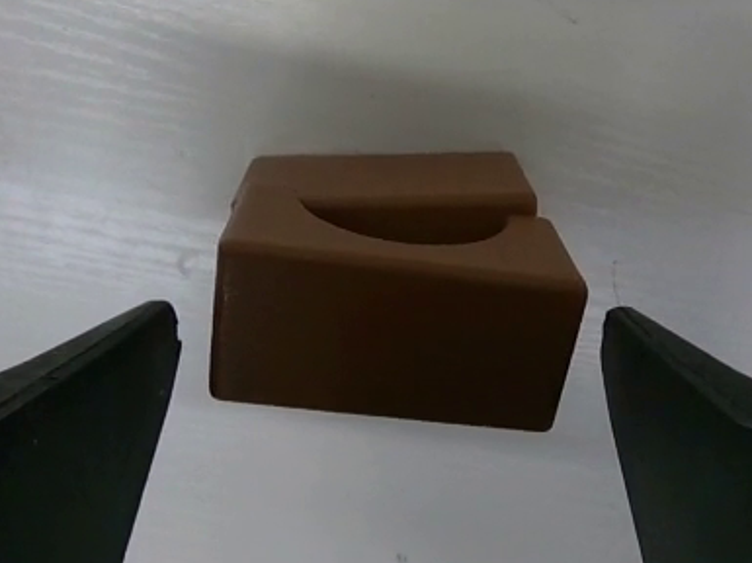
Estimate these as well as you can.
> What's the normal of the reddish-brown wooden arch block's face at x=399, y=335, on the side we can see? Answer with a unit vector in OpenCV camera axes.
[-0.03, 0.44, -0.90]
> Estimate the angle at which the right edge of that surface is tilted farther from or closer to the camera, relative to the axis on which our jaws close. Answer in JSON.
{"direction": "farther", "degrees": 2}
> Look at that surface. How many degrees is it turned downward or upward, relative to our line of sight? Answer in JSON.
{"direction": "down", "degrees": 30}
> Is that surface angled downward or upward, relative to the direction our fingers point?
up
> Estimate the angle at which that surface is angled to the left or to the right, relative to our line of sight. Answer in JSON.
{"direction": "none", "degrees": 0}
